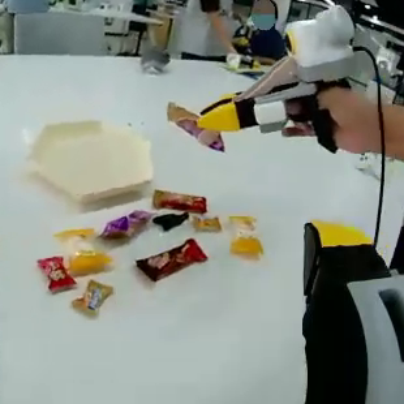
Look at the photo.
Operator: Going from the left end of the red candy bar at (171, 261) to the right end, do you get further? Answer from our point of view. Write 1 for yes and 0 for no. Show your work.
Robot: Ends: right (202, 247); left (139, 273)
Axis, left to right (right, down, forward): (0.69, -0.24, 0.68)
Result: 1
